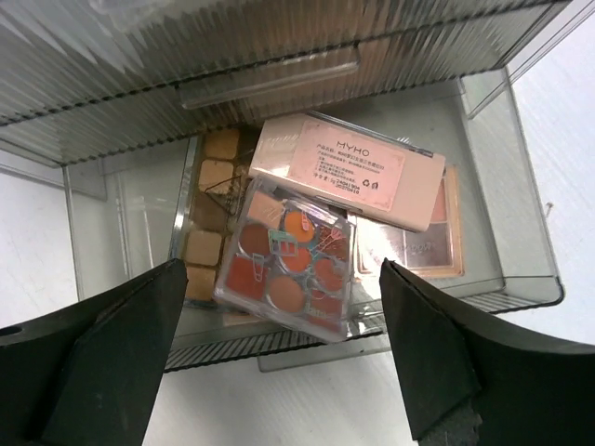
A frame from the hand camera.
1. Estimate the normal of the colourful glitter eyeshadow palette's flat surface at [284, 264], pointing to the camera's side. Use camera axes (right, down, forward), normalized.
(0.22, -0.13, -0.97)
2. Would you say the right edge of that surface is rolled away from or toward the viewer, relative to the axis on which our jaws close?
Away
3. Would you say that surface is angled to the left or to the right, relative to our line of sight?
Right
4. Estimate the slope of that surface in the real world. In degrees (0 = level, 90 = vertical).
15 degrees
